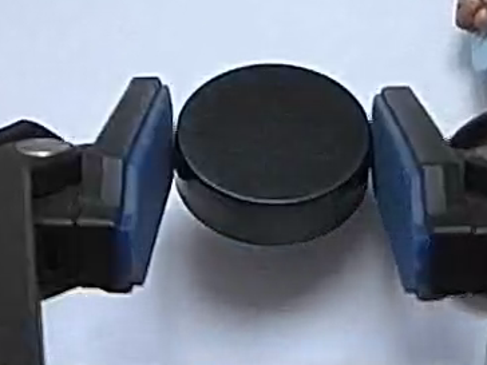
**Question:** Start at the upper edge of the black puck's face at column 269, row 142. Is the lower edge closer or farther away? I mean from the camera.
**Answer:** Closer.

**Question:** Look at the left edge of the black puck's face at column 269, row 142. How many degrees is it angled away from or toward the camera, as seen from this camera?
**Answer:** 2 deg away from the camera.

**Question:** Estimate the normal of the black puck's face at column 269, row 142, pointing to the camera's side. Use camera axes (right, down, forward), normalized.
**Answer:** x=-0.05, y=-0.54, z=-0.84

